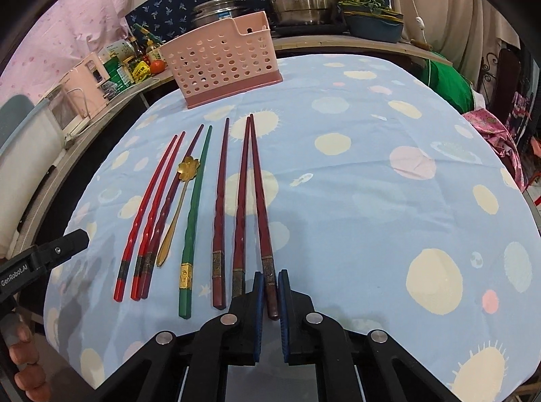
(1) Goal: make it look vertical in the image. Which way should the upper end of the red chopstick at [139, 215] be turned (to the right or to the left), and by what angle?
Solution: turn it to the left by 19°
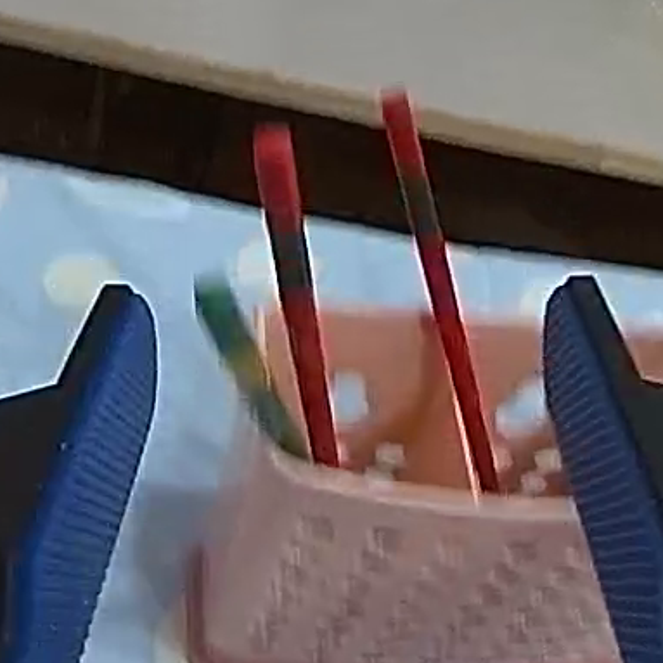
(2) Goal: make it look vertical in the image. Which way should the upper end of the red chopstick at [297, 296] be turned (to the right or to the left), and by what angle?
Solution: turn it to the right by 10°
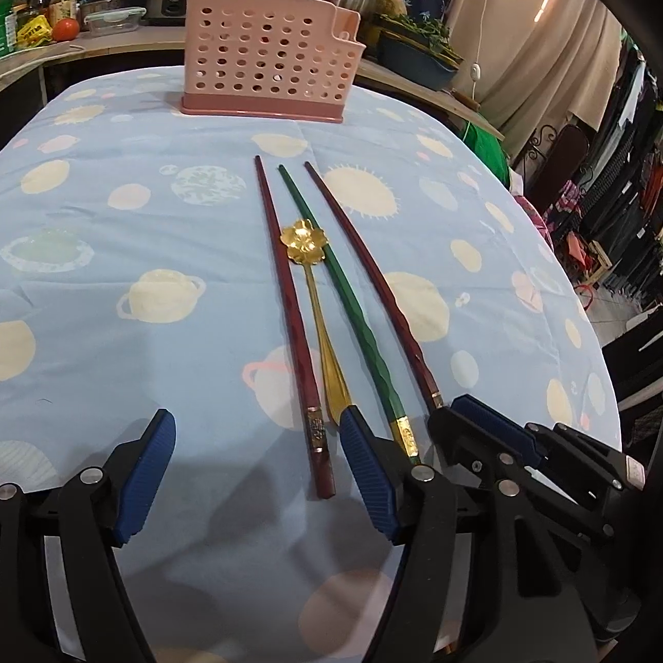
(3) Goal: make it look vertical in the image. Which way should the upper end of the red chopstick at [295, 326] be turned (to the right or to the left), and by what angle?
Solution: turn it to the right by 11°
